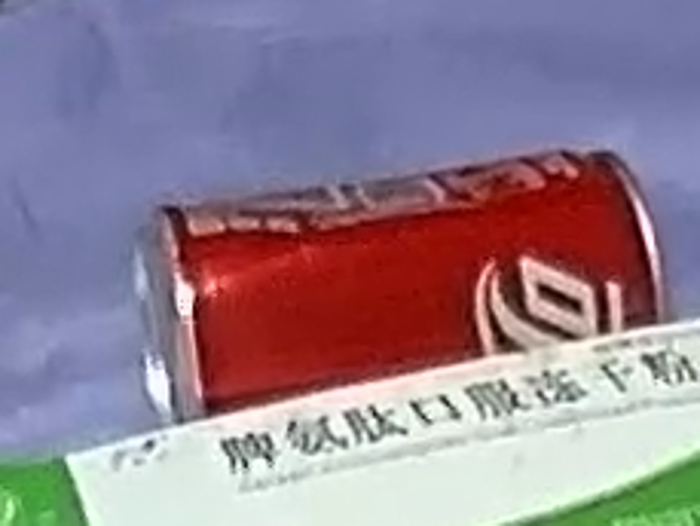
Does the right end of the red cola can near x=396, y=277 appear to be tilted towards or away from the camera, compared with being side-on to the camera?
away

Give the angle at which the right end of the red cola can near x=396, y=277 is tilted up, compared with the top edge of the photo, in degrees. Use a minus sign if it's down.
11

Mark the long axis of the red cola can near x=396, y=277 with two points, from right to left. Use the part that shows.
x=653, y=232 and x=140, y=331

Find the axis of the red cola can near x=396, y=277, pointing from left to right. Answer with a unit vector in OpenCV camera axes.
x=0.97, y=-0.19, z=0.15

